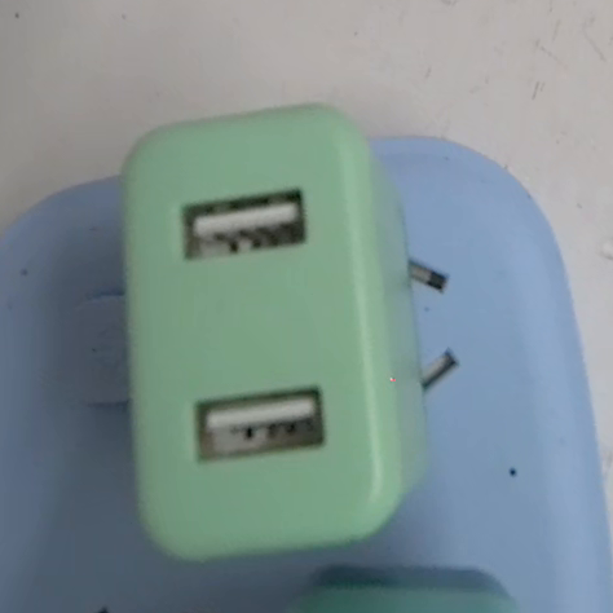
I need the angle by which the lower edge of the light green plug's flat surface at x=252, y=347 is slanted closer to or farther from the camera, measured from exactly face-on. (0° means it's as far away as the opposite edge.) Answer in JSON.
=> {"direction": "closer", "degrees": 1}
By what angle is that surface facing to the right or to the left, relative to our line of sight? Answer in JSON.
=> {"direction": "left", "degrees": 15}
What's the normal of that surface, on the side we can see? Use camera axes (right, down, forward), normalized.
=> x=-0.21, y=-0.05, z=-0.98
